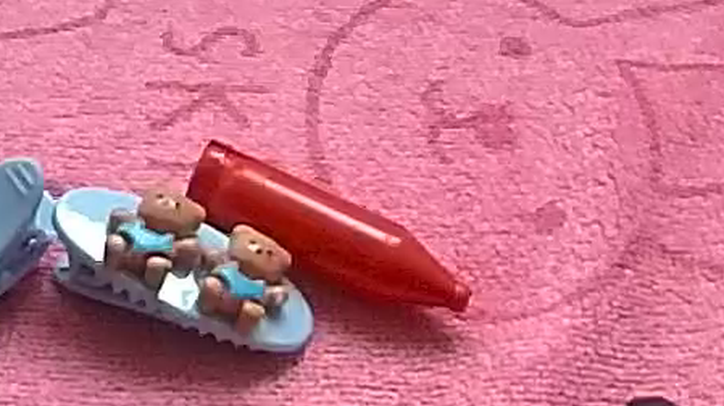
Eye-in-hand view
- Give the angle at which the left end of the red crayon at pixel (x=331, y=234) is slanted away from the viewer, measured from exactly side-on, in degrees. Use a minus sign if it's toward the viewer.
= 10
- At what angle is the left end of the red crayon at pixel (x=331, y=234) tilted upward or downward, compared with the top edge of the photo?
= Upward by 28 deg.
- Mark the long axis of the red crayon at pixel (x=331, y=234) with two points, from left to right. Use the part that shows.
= (x=197, y=163) and (x=466, y=305)
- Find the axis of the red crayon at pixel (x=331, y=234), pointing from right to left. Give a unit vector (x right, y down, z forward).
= (-0.88, -0.45, 0.16)
